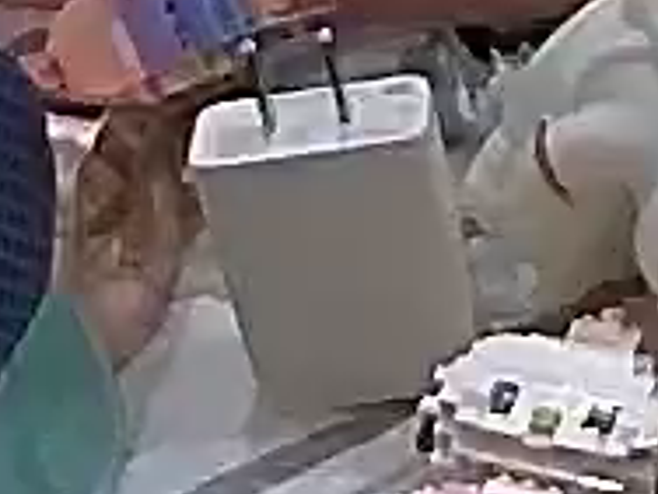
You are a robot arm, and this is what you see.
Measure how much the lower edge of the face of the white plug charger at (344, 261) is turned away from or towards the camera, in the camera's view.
away by 28°

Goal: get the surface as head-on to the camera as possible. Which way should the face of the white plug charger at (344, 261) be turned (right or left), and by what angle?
turn it right by 6°

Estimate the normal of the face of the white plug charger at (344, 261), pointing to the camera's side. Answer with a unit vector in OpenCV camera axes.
(-0.10, 0.46, -0.88)

